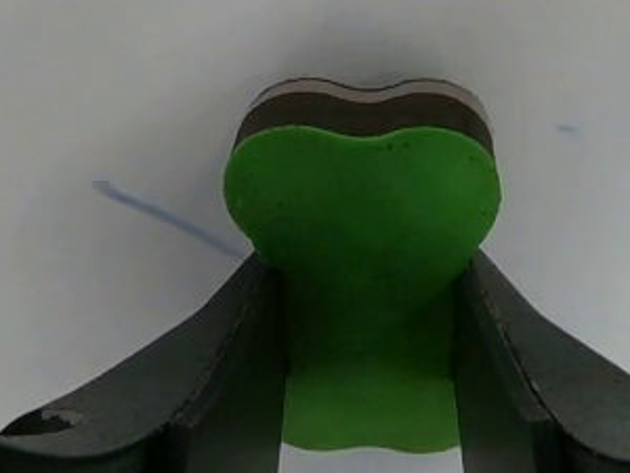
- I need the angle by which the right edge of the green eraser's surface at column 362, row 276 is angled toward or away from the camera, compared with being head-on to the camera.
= 3° toward.
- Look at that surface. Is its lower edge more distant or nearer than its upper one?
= More distant.
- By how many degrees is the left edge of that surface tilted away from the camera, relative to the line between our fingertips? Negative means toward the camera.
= 1
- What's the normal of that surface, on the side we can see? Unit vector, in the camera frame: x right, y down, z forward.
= x=-0.10, y=0.53, z=-0.84
